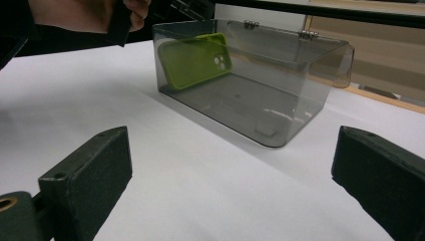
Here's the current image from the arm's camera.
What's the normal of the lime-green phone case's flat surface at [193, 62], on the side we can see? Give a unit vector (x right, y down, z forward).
[-0.66, 0.38, -0.64]
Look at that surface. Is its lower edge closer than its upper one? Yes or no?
No
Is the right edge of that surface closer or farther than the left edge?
Closer
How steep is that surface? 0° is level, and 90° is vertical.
89°
